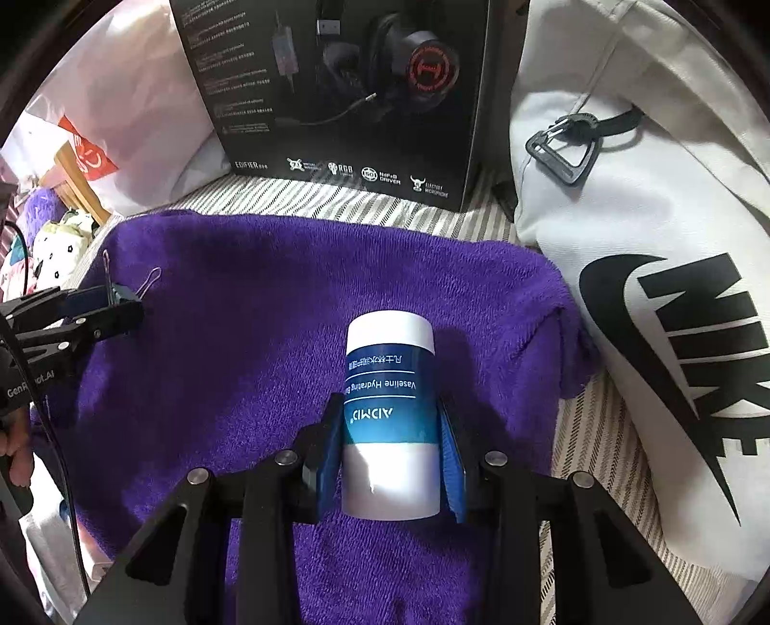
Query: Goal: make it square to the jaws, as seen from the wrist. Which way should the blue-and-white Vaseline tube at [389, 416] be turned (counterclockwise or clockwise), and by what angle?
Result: Turn it clockwise by 1°.
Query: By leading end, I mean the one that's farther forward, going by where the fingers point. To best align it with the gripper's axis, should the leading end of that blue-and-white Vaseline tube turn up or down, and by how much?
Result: Turn it down by 49°.
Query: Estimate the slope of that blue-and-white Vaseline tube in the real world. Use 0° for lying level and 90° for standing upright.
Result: 1°.
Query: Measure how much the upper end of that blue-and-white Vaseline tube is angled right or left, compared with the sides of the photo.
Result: Left by 1°.
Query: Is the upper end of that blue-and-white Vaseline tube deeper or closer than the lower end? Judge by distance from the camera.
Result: Deeper.
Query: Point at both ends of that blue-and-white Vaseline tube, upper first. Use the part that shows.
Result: [388, 310] and [391, 520]
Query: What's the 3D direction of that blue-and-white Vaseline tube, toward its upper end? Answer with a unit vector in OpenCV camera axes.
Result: [0.00, -0.87, 0.48]
